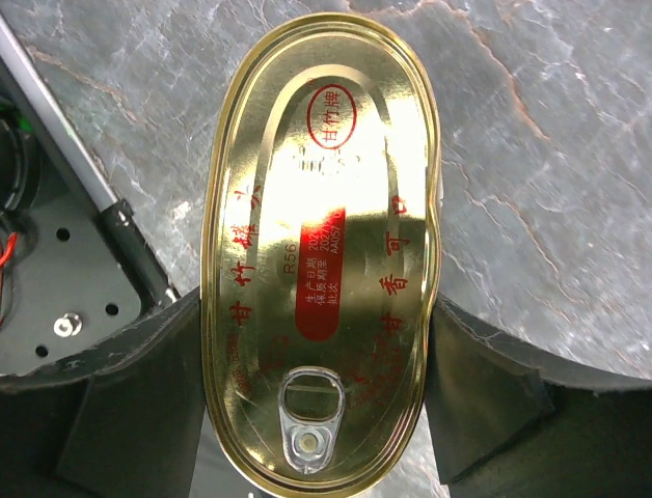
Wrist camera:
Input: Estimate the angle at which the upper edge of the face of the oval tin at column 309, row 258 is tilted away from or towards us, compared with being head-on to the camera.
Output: away by 2 degrees
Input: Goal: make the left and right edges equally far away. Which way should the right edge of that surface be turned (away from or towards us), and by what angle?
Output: turn it away from us by 5 degrees
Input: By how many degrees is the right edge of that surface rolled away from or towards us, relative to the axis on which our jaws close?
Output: towards by 4 degrees
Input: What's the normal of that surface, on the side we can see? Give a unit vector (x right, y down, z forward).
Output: (-0.04, -0.05, -1.00)
